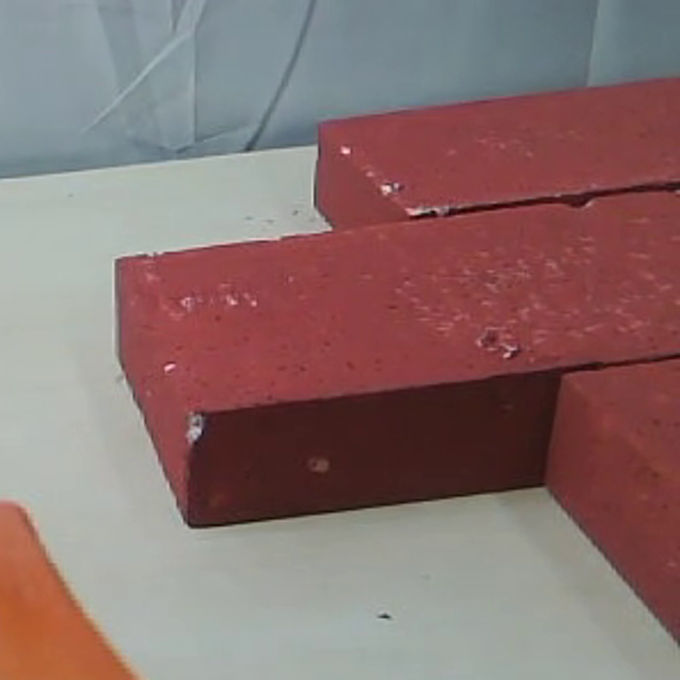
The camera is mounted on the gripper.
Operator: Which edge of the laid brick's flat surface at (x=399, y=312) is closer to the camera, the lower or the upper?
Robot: Lower
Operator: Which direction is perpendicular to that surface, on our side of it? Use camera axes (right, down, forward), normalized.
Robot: (0.07, -0.85, -0.51)
